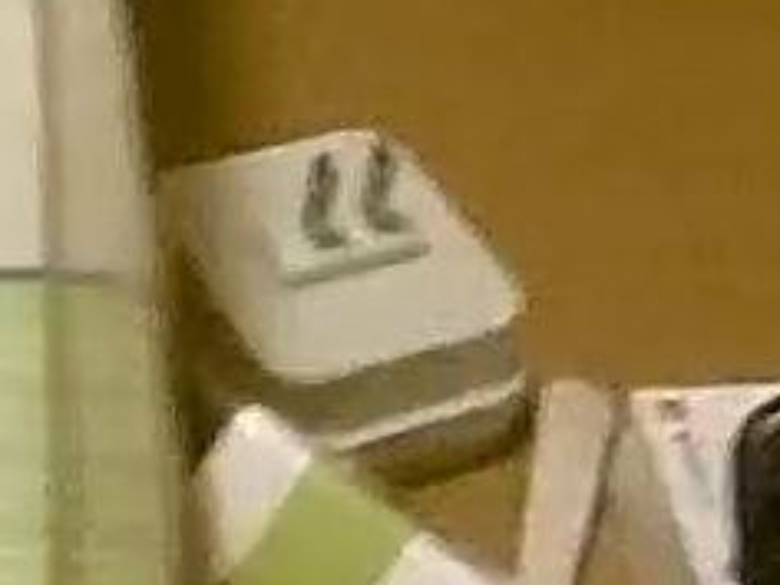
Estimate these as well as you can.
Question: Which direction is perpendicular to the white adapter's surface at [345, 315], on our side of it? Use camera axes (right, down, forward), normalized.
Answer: [0.26, -0.66, -0.70]

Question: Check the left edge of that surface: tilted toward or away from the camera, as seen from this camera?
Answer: Toward

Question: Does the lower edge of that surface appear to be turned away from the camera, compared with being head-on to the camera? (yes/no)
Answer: No

